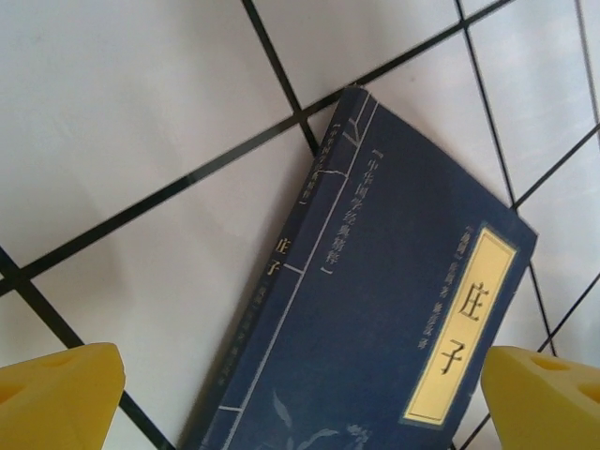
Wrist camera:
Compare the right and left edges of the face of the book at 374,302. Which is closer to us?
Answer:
Left
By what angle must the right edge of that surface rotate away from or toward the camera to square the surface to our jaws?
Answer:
Turn it 28° toward the camera
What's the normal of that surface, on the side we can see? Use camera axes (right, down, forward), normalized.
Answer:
x=0.47, y=0.11, z=-0.87
